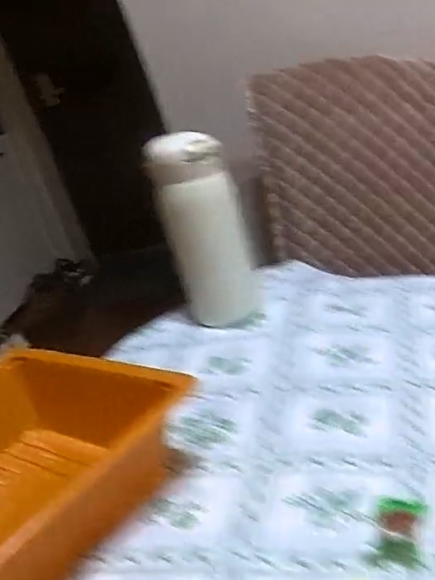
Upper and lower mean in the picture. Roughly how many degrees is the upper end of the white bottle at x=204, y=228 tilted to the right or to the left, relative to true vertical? 1 degree to the right
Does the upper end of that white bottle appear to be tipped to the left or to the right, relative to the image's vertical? to the left
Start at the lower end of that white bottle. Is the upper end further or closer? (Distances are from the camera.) closer
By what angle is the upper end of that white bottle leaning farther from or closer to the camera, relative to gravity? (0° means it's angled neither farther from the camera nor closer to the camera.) 1 degree farther from the camera
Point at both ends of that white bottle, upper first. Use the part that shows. x=176, y=132 and x=229, y=325
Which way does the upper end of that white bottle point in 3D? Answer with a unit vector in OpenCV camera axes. [-0.21, -0.90, -0.37]
